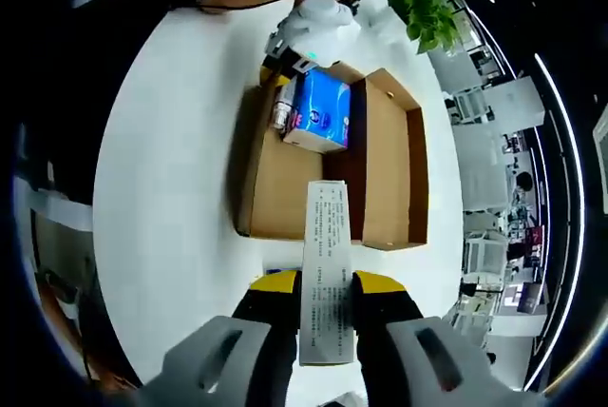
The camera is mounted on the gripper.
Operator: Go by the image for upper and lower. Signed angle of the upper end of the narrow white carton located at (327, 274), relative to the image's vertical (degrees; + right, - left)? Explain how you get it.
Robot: Ends: upper (327, 181); lower (325, 365)
Result: 0
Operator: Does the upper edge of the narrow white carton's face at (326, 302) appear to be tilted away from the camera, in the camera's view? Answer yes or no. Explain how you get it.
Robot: Normal (right, down, forward): [0.00, -0.60, -0.80]
Result: Yes.
